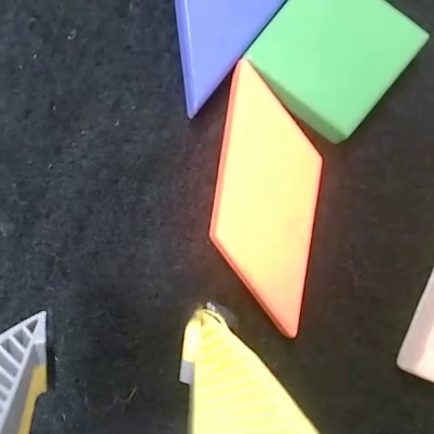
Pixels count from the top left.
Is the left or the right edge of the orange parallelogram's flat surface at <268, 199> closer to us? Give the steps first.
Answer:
Normal (right, down, forward): [0.30, -0.10, -0.95]
Result: the left edge
